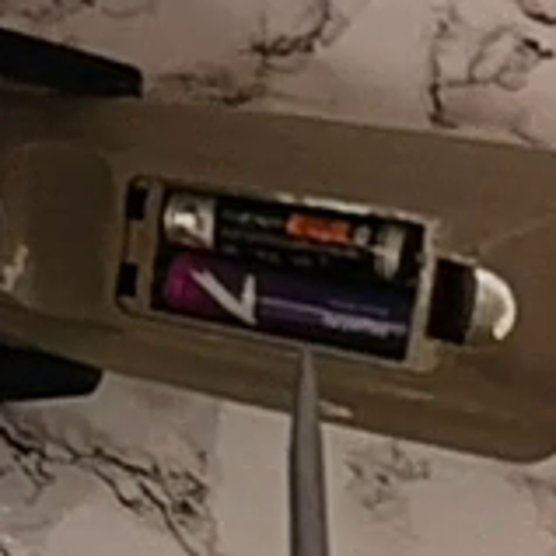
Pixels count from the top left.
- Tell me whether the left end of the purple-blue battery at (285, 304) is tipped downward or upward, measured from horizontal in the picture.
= upward
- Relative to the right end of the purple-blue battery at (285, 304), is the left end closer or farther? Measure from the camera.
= farther
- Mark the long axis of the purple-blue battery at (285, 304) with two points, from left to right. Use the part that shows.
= (158, 280) and (412, 328)
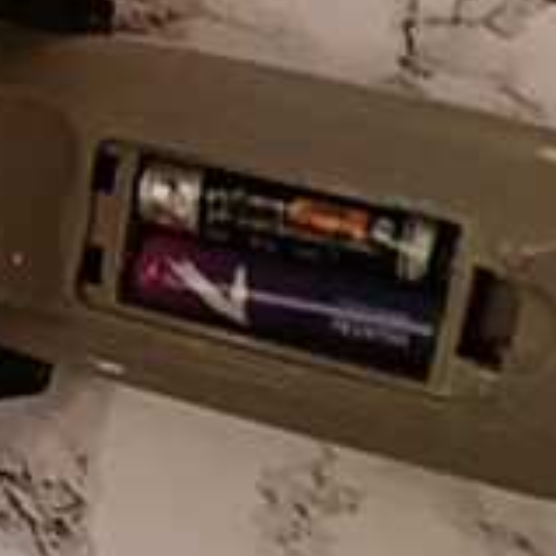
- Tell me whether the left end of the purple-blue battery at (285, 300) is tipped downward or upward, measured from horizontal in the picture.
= upward
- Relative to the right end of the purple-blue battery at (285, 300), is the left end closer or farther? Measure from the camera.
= farther
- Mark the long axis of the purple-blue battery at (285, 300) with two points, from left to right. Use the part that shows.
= (132, 262) and (439, 338)
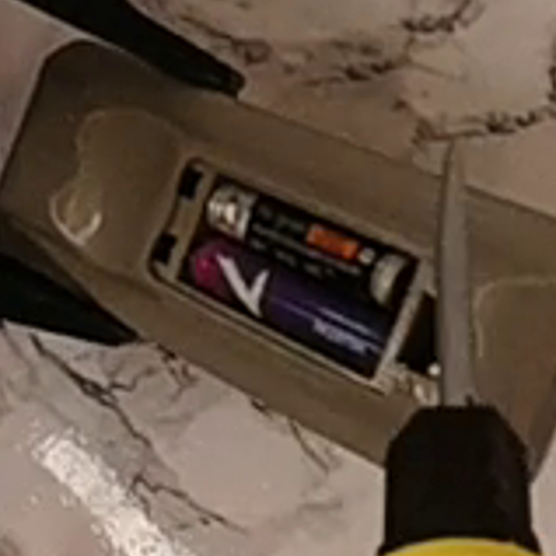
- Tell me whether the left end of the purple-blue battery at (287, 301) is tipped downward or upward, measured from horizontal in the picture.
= upward
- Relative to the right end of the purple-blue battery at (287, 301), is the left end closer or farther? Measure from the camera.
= farther
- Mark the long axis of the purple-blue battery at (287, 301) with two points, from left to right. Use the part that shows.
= (189, 252) and (385, 349)
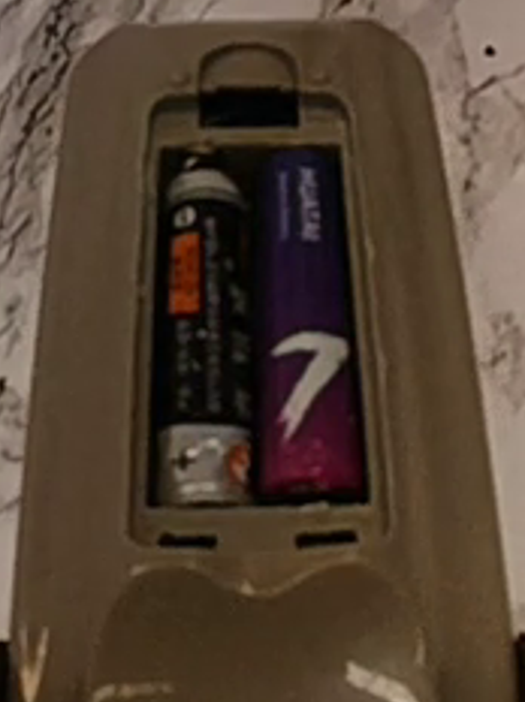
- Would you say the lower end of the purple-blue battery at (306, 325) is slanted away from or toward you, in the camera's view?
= toward me
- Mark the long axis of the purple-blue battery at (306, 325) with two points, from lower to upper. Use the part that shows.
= (311, 500) and (300, 149)
